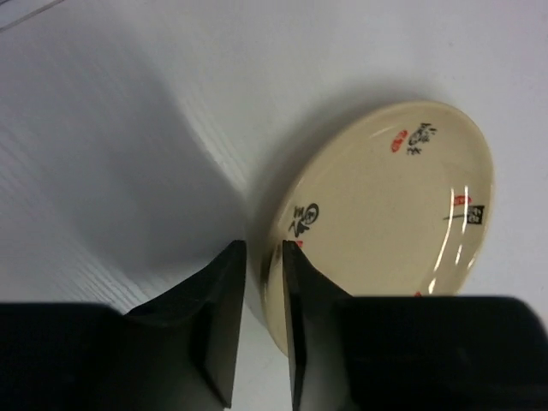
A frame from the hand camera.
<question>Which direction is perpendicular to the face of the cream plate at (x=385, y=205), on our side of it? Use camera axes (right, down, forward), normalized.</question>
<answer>x=0.41, y=0.34, z=-0.85</answer>
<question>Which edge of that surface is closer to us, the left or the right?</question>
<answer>Left</answer>
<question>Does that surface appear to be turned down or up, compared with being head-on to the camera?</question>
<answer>Down</answer>
